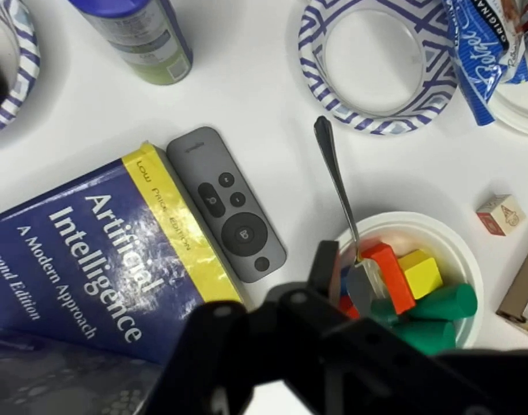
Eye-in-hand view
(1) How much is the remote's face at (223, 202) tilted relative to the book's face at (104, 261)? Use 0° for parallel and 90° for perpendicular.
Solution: 2°.
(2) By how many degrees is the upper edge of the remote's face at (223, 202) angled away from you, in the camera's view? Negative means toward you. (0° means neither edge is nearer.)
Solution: 1
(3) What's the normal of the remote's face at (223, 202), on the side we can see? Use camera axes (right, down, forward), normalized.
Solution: x=0.01, y=-0.01, z=-1.00
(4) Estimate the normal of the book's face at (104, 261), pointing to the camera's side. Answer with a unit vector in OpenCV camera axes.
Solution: x=-0.02, y=0.01, z=-1.00
